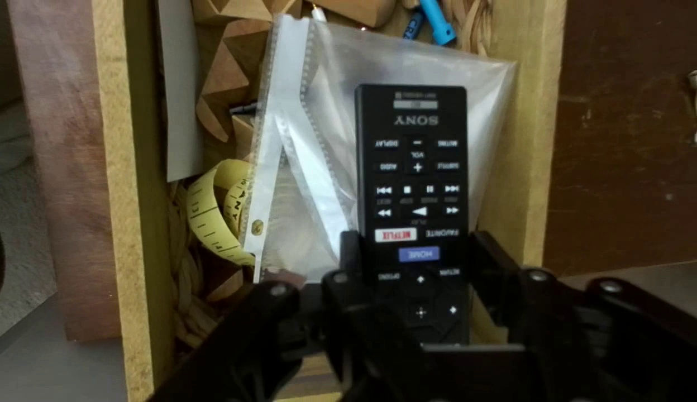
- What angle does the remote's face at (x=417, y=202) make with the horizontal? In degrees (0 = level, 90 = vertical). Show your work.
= Normal (right, down, forward): (0.20, 0.00, -0.98)
Up: (0.22, 0.17, -0.96)
Result: 10 deg
